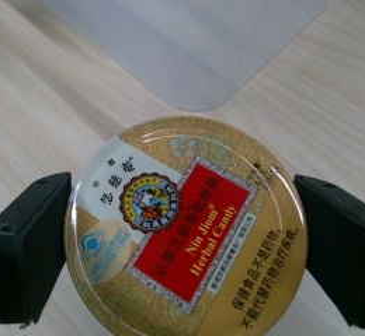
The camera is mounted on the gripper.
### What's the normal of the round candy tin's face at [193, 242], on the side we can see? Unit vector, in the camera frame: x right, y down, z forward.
(0.11, -0.22, -0.97)

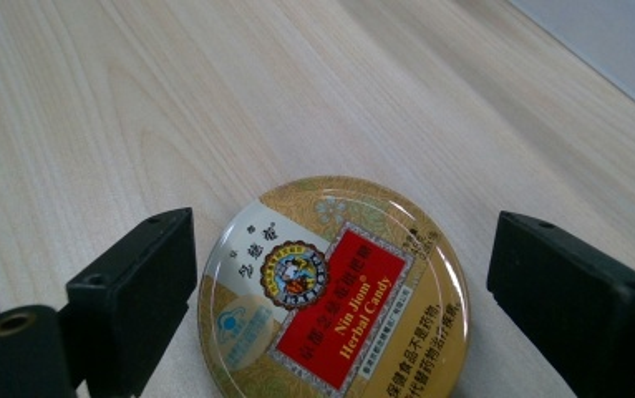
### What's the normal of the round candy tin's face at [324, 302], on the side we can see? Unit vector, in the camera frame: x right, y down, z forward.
(0.00, -0.38, -0.92)

